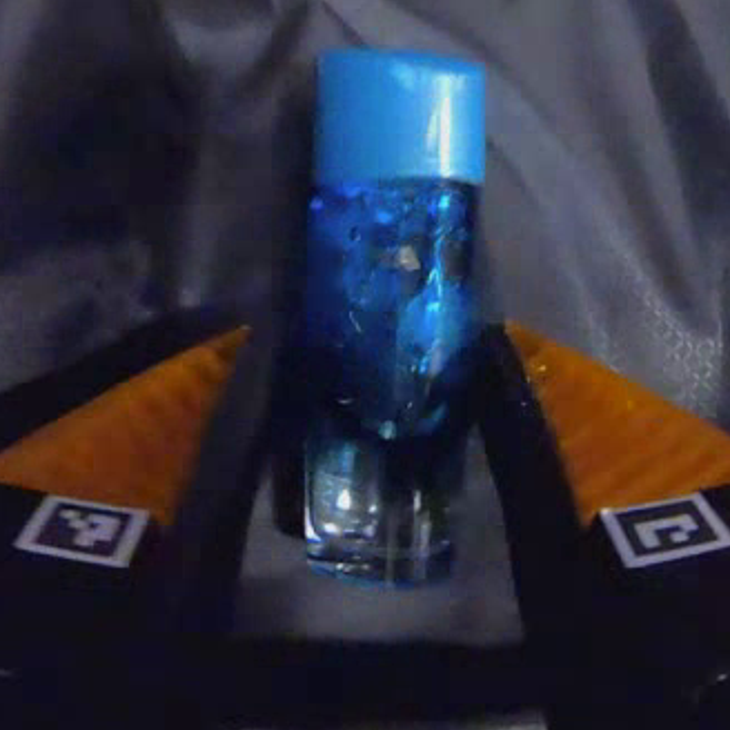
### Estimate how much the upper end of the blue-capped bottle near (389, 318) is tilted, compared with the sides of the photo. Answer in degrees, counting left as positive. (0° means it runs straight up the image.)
-3

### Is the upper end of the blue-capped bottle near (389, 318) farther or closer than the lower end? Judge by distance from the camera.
Closer

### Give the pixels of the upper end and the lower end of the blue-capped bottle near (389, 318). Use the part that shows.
(400, 50) and (374, 581)

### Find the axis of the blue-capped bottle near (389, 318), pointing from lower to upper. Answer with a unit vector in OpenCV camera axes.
x=0.04, y=-0.98, z=-0.21

